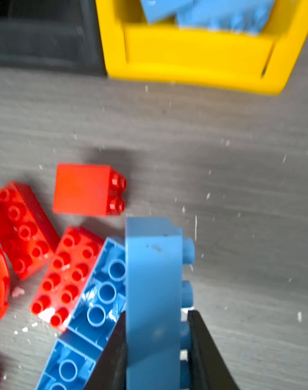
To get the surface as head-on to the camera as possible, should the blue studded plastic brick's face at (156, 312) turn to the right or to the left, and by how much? turn it to the left by 6 deg
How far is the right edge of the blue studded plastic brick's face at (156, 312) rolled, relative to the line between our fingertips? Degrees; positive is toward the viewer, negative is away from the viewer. -7
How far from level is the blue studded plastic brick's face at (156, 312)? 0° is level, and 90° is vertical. 17 deg
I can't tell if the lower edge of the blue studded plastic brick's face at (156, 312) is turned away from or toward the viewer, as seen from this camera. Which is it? away from the viewer
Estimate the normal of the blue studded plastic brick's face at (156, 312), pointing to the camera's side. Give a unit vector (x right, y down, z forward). [0.07, 0.10, -0.99]
